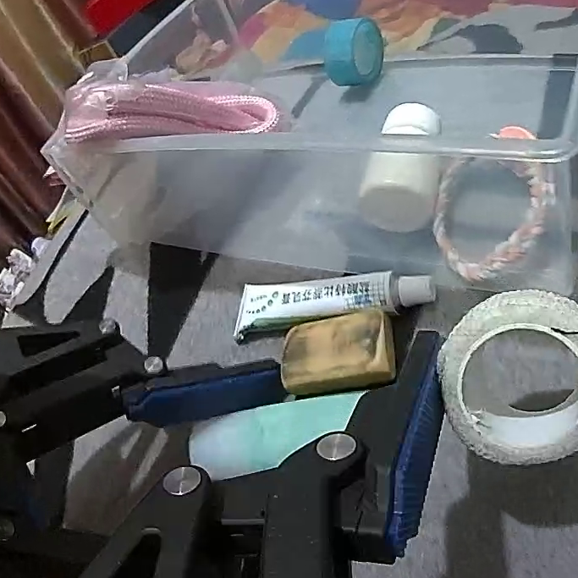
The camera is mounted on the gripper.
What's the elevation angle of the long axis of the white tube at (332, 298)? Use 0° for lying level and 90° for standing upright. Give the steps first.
Ends: right (434, 282); left (231, 313)
Axis, left to right (right, down, forward): [0.86, -0.14, -0.49]
Up: [-0.48, -0.55, -0.68]
Result: 0 deg
